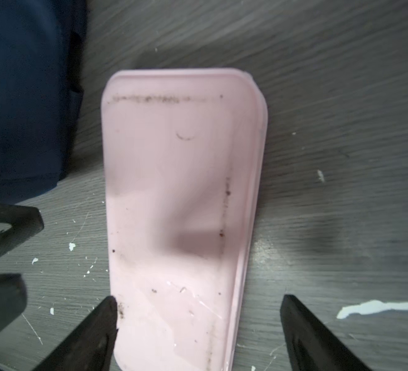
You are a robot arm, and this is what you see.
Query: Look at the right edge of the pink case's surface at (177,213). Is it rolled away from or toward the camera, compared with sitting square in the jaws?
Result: Toward
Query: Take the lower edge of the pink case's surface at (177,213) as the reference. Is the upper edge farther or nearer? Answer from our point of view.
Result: Nearer
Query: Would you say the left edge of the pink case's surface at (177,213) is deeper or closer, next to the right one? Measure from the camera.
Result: Deeper
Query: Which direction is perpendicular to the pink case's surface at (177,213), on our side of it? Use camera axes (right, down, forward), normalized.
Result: x=-0.34, y=0.20, z=-0.92
